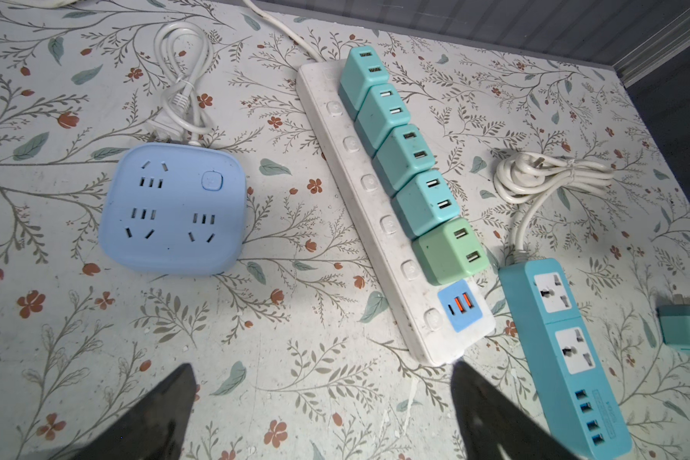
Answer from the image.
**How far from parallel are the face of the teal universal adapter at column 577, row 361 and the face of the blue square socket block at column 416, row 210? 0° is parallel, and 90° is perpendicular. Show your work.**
Normal (right, down, forward): [0.29, -0.34, -0.90]
Other normal: [-0.85, 0.29, -0.44]
Result: 87 deg

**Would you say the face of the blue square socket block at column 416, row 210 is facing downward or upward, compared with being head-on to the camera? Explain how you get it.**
Normal (right, down, forward): [-0.85, 0.29, -0.44]
Result: downward

